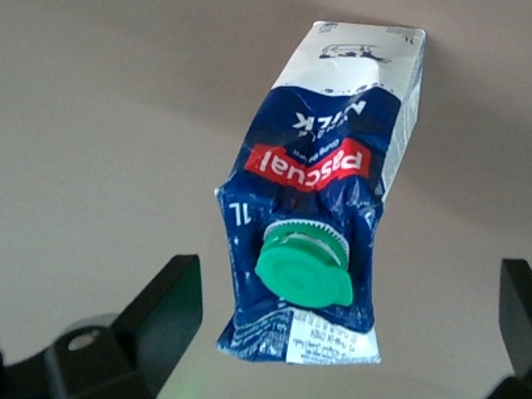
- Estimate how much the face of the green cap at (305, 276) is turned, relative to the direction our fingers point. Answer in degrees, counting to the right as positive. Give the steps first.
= Normal (right, down, forward): [-0.39, 0.65, -0.65]
Fingers: [0.22, -0.32, 0.92]
Result: -14
